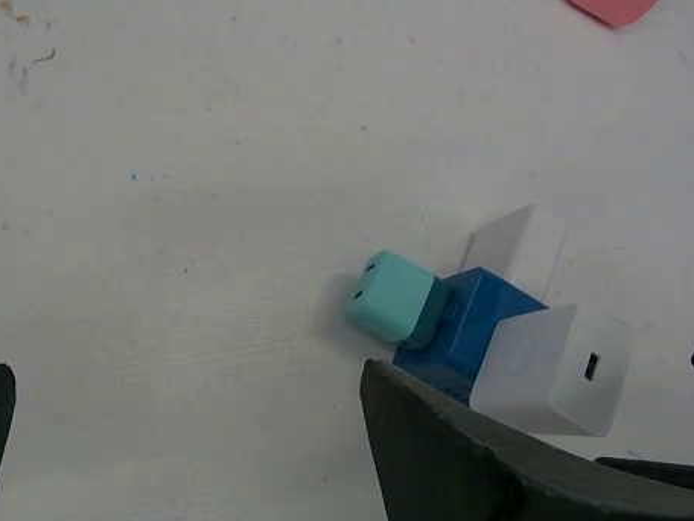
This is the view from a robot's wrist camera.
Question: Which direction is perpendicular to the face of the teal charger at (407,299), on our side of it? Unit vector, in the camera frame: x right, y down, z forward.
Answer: (0.35, -0.25, -0.90)

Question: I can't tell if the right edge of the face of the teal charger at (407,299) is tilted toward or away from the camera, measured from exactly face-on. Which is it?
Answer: Away from the camera

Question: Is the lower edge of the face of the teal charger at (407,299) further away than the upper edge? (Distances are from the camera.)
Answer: No

